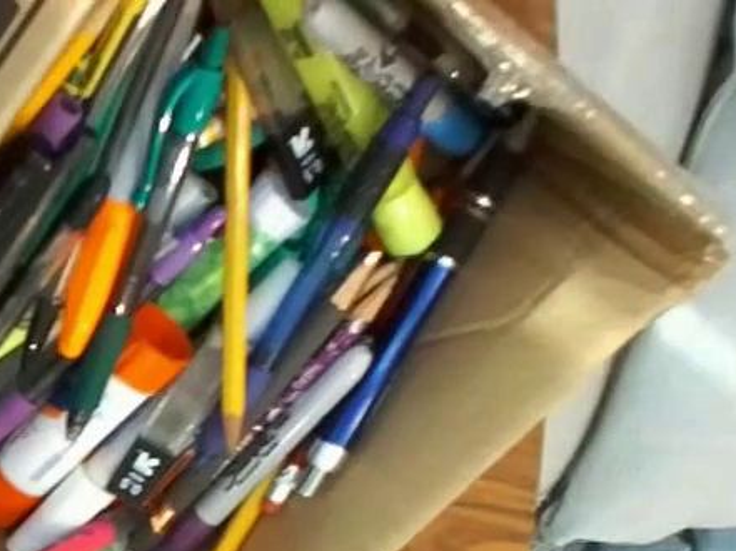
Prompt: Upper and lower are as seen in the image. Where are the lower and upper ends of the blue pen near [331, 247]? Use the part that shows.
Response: [239, 400] and [433, 75]

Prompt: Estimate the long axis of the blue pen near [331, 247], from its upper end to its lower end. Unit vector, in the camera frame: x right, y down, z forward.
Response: x=-0.40, y=0.68, z=0.62

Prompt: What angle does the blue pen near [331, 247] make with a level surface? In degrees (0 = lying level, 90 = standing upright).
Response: 18 degrees

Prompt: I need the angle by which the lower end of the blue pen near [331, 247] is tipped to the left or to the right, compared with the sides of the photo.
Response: left by 31 degrees

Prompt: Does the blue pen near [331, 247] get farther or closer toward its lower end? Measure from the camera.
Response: farther

